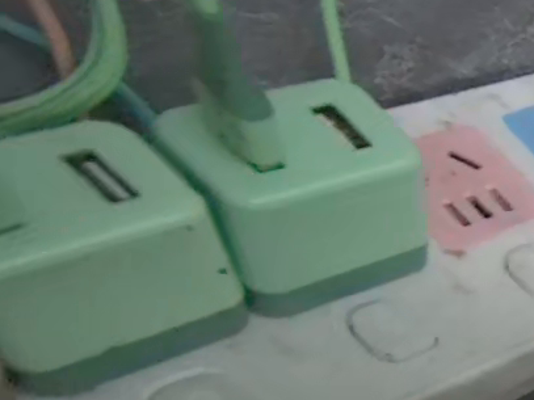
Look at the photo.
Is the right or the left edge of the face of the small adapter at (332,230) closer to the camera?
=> The left edge.
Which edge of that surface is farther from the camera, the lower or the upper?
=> The lower edge.
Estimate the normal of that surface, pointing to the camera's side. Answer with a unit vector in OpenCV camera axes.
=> [0.49, 0.67, -0.56]
